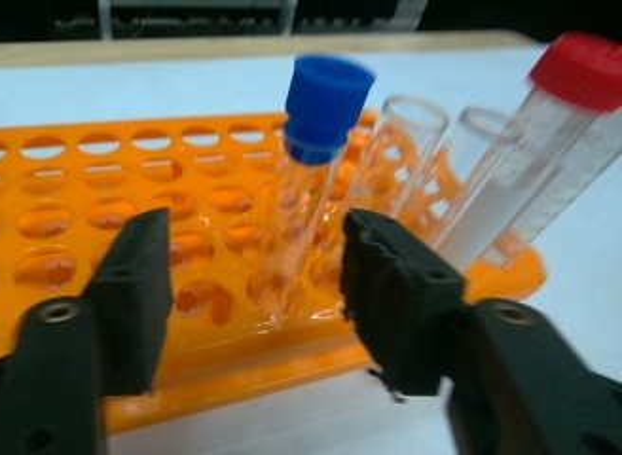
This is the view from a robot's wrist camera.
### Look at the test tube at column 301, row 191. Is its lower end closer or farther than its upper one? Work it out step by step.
Ends: lower column 265, row 313; upper column 339, row 58
Axis, upper to lower (right, down, forward): [-0.23, 0.66, 0.71]
Result: Farther

